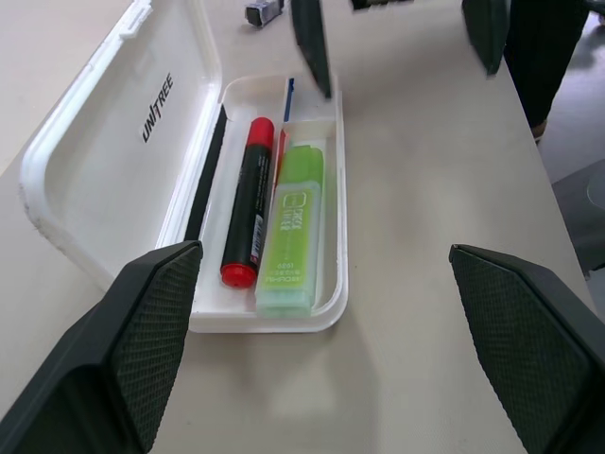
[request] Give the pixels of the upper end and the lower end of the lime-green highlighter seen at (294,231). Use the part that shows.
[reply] (306,145) and (281,318)
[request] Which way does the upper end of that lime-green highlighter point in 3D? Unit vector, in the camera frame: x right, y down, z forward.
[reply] [0.10, -0.76, 0.65]
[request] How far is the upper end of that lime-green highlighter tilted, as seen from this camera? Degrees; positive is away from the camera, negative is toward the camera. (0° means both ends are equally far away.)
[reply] 42
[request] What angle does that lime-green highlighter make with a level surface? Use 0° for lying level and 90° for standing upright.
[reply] 4°
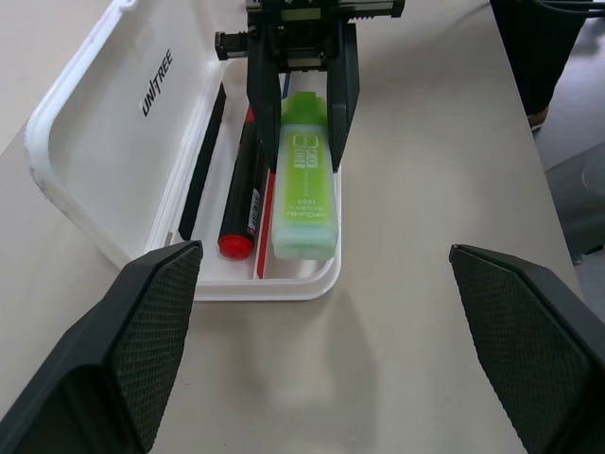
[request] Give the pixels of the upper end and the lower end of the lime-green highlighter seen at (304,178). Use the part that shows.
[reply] (304,92) and (305,259)
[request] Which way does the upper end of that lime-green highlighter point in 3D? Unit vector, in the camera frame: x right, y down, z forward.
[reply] [0.00, -0.78, 0.62]
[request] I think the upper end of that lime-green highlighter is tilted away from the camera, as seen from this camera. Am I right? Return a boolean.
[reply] true
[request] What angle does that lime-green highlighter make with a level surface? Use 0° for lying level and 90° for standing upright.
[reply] 2°
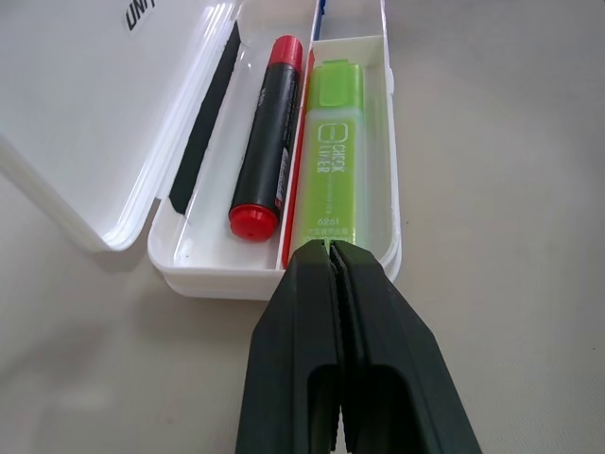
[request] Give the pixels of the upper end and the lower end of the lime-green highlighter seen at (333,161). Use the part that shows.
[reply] (339,59) and (328,255)
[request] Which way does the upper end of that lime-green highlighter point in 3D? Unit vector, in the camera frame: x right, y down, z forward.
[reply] [0.09, -0.84, 0.53]
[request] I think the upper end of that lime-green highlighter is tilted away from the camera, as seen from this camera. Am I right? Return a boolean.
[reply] true
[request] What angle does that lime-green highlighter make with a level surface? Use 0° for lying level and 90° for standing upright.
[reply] 3°
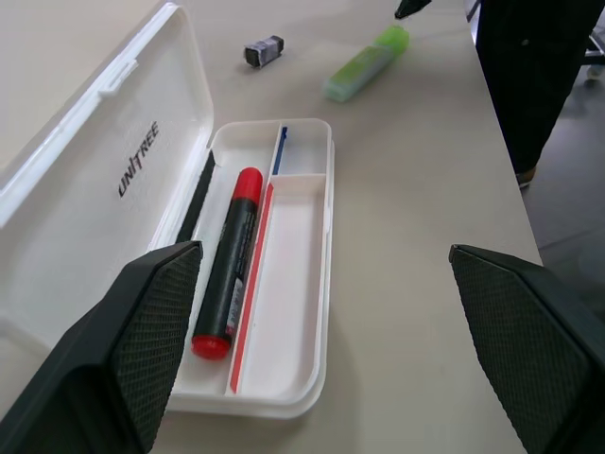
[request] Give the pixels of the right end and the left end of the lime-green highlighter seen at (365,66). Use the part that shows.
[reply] (407,30) and (328,98)
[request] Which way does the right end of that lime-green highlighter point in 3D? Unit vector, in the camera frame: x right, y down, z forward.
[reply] [0.59, -0.65, 0.49]
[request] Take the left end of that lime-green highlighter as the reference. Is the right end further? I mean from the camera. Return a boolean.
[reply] true
